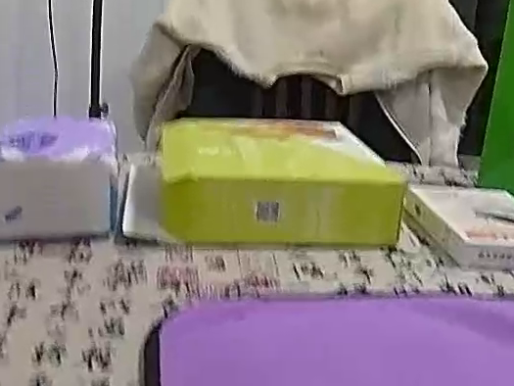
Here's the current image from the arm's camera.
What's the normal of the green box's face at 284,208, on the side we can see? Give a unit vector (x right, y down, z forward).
(0.11, 0.26, -0.96)
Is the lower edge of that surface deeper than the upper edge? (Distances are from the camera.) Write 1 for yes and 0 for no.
1
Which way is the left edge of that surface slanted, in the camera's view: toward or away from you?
Toward.
